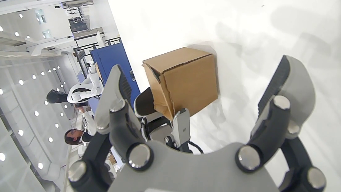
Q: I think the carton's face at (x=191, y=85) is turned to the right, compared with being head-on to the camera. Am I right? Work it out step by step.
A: Normal (right, down, forward): [0.46, 0.40, -0.79]
Result: Yes
